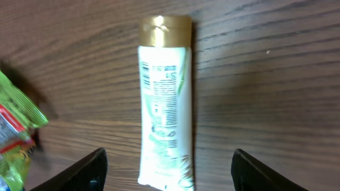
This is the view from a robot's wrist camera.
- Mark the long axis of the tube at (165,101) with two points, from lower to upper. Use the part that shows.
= (165,190) and (165,15)
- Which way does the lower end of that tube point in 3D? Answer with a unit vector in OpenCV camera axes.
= x=-0.01, y=0.94, z=0.35
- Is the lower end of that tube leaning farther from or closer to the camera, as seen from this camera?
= farther from the camera
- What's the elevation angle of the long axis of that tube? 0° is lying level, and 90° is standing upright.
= 6 deg
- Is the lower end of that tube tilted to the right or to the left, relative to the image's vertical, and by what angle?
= 0 deg
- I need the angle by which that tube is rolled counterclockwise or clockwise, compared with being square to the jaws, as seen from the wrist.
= 0 deg
